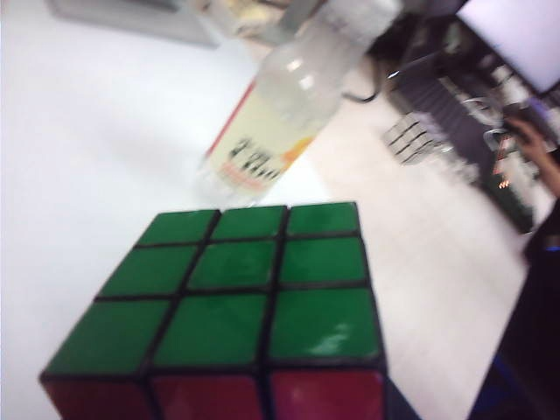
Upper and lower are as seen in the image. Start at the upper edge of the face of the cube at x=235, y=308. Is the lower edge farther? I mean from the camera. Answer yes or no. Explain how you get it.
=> Normal (right, down, forward): (-0.14, -0.89, -0.44)
Result: no
